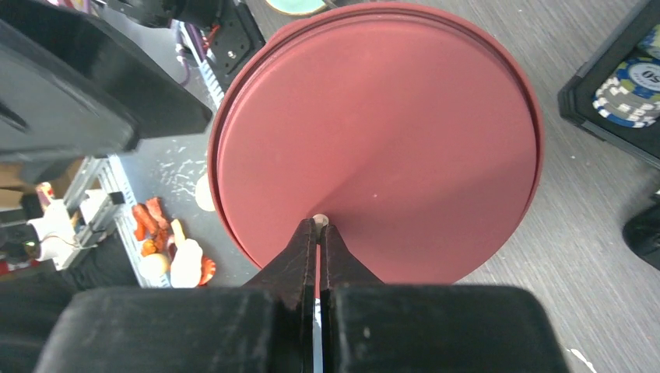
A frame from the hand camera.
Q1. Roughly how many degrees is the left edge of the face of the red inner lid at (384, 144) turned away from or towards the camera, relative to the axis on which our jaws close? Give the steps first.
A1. Normal (right, down, forward): x=-0.03, y=0.44, z=-0.90
Line between the fingertips: x=1.00, y=0.00, z=0.02
Result: Away from the camera by 2°

